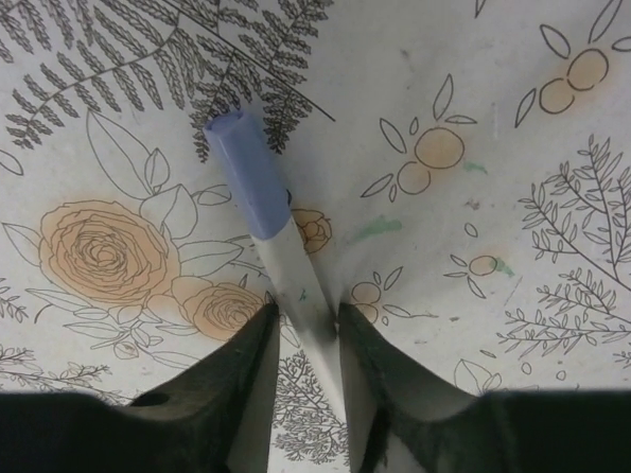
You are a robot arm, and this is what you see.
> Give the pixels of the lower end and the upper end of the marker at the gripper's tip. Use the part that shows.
(349, 417) and (226, 113)
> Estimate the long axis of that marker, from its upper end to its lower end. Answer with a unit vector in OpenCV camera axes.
(0.26, 0.77, 0.59)
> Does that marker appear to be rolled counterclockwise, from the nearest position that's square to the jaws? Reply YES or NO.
YES
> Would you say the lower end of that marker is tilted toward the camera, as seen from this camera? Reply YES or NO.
NO
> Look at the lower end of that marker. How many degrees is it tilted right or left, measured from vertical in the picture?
22 deg right
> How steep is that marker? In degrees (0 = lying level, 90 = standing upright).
2 deg
